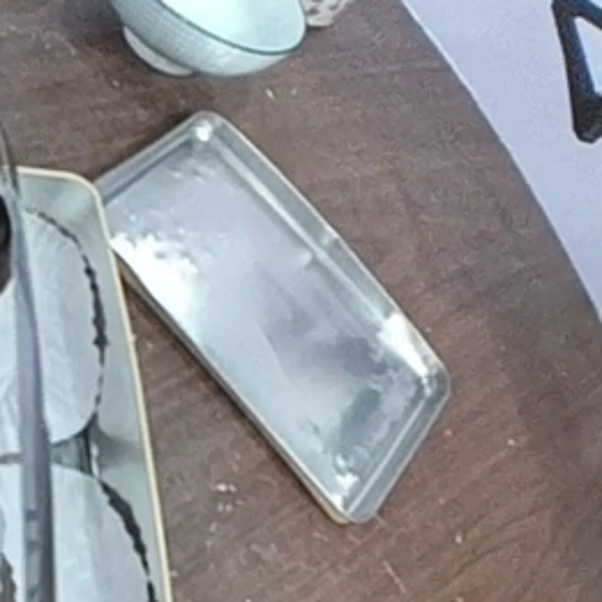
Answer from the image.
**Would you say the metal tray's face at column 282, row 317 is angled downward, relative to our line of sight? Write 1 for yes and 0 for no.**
0

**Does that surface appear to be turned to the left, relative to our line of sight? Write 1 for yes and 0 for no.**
0

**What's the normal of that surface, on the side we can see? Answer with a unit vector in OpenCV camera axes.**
(0.60, -0.44, -0.67)

